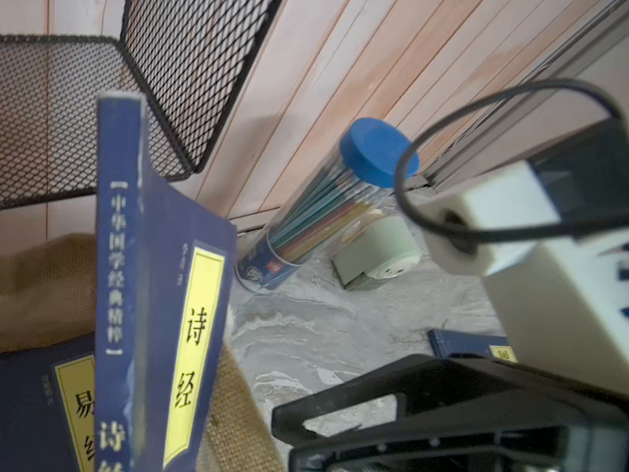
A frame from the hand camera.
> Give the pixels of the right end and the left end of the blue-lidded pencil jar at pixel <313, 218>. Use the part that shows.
<400, 132> and <244, 284>
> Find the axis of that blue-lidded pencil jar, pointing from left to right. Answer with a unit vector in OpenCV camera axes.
(0.59, -0.55, -0.59)
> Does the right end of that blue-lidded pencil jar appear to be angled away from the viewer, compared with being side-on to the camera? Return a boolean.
false
